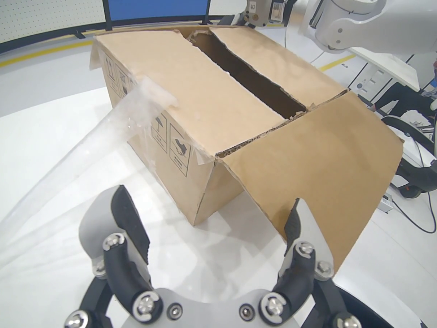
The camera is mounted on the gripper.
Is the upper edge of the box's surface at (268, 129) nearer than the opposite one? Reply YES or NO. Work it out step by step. Normal (right, down, forward): [0.27, -0.62, -0.73]
Result: NO
